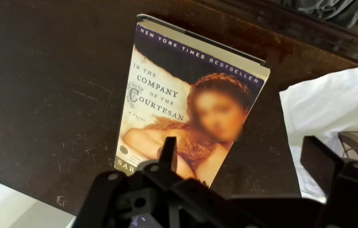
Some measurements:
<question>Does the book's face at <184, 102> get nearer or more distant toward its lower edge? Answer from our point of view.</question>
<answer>more distant</answer>
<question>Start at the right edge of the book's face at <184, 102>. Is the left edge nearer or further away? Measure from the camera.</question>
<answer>further away</answer>
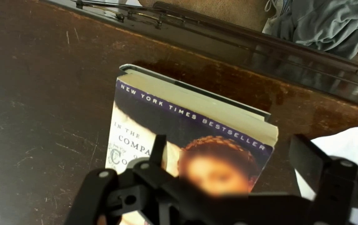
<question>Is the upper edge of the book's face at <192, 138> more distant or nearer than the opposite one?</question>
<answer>nearer</answer>
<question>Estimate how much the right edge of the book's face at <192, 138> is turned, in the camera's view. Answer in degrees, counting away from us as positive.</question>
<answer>-22</answer>
